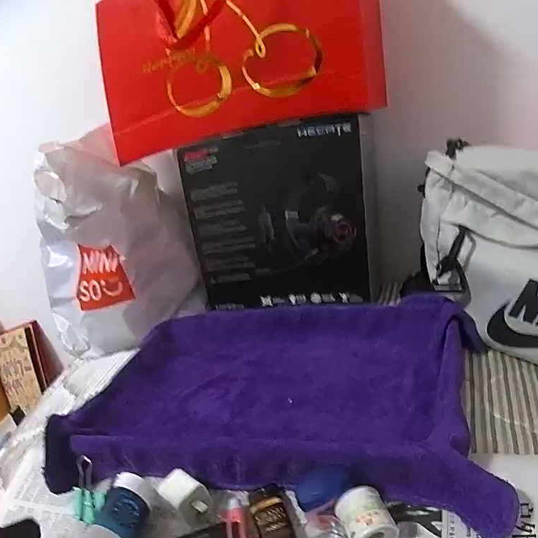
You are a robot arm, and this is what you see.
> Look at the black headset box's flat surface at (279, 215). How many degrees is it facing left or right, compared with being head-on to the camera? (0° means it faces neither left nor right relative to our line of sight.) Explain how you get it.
Normal (right, down, forward): (-0.32, 0.35, -0.88)
Result: left by 19°
